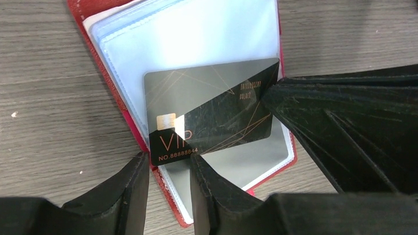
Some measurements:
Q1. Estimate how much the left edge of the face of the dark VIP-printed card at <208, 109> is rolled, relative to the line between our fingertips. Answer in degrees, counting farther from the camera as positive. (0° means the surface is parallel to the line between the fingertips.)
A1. -19

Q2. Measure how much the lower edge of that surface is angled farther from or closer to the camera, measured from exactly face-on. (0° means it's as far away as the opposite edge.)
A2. farther from the camera by 19°

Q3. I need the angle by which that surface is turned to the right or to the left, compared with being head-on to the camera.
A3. to the right by 29°

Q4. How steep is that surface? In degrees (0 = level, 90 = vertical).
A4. 2°

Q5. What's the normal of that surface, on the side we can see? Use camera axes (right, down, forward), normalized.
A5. (0.46, 0.32, -0.83)

